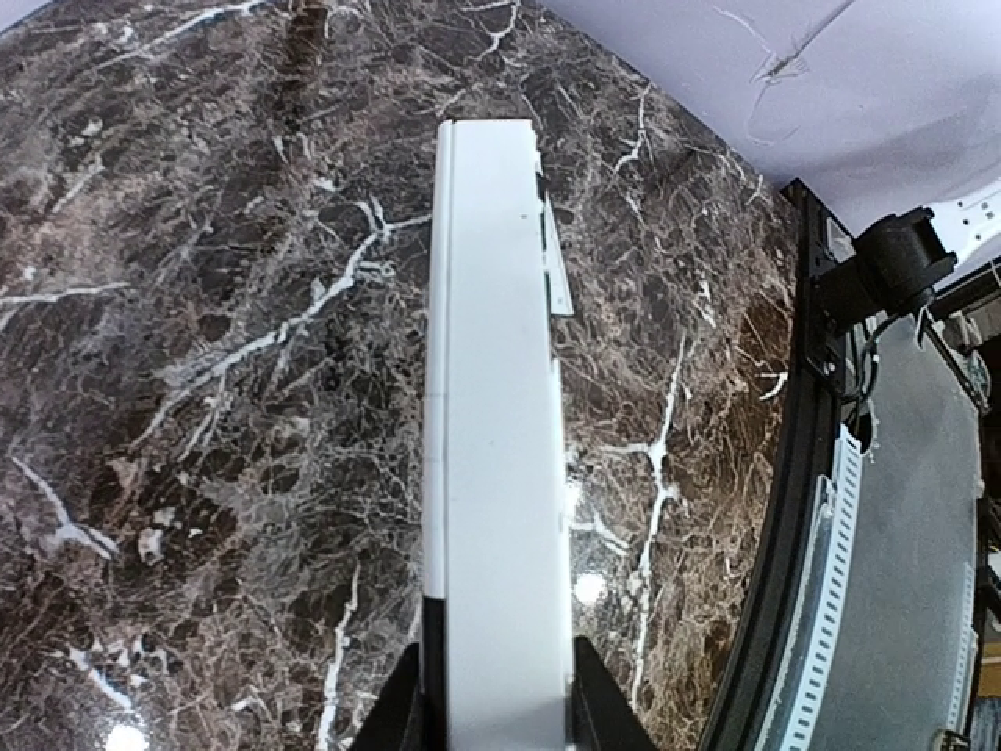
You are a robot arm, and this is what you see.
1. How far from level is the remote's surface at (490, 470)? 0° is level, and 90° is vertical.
21°
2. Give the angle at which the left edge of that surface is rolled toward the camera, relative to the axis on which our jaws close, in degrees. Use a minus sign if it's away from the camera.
3
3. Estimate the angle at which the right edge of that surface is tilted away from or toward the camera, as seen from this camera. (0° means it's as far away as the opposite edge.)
2° away from the camera
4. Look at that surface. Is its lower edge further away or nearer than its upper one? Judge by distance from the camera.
nearer
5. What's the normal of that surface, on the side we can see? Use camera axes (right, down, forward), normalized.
(0.05, -0.38, -0.92)
